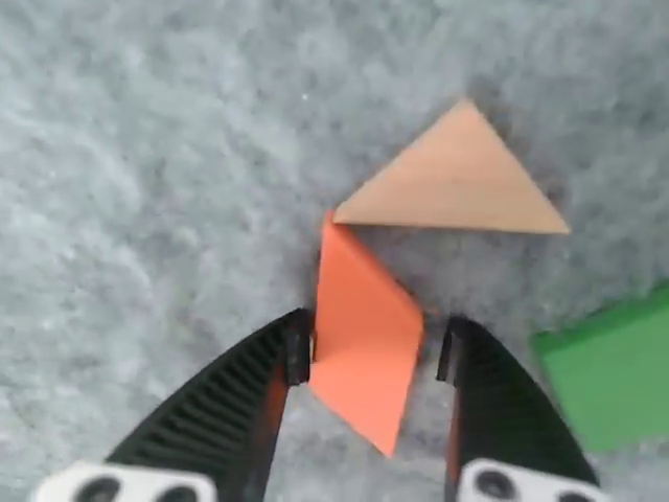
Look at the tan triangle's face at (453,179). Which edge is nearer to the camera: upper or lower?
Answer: Upper
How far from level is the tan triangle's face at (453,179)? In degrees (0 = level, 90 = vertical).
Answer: 3 degrees
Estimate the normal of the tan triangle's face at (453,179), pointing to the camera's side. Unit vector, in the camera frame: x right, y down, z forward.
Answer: x=-0.13, y=0.48, z=-0.87
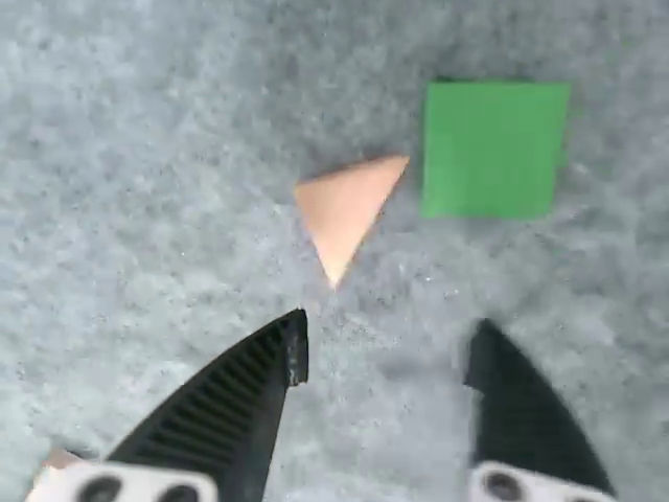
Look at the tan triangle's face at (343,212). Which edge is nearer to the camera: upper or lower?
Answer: Upper
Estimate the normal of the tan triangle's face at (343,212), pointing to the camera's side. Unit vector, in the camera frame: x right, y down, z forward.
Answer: x=-0.08, y=0.37, z=-0.92
